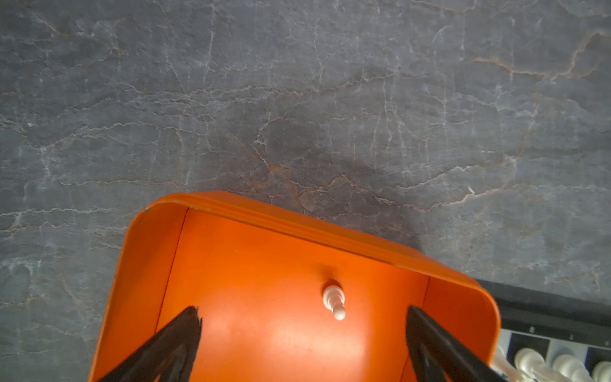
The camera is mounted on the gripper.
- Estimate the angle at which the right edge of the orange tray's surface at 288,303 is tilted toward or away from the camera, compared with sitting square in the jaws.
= 3° away from the camera
